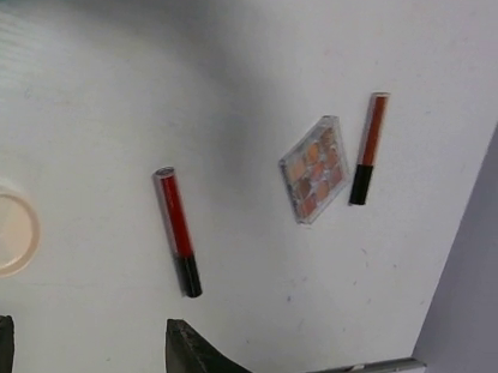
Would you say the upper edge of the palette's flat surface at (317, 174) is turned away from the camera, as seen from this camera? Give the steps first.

Normal (right, down, forward): (0.74, 0.12, -0.66)
Result: no

